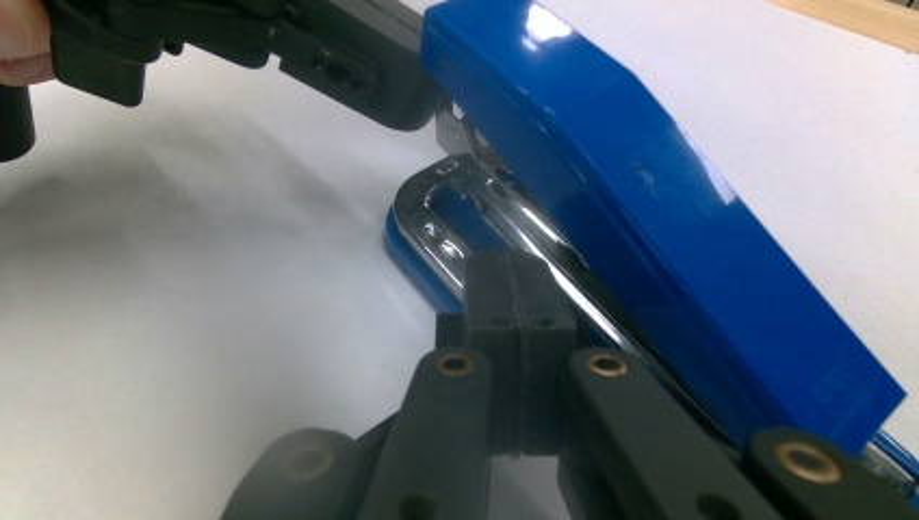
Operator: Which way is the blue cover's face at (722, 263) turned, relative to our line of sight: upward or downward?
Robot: up
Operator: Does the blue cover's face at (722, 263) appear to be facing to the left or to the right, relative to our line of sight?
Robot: right
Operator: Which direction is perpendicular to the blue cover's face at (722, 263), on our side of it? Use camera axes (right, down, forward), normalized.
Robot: (0.11, -0.35, -0.93)
